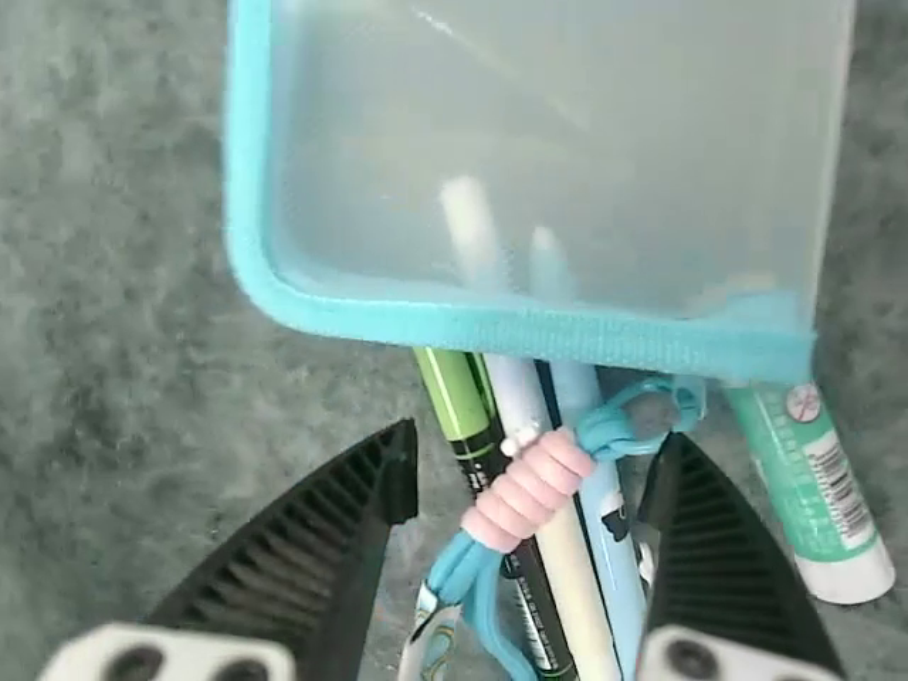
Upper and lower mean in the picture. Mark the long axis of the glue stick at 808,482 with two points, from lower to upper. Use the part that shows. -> 855,604 and 765,373
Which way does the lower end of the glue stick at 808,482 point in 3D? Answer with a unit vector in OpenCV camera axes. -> x=0.34, y=0.94, z=-0.06
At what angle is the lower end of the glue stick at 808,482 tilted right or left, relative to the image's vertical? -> Right by 21 degrees
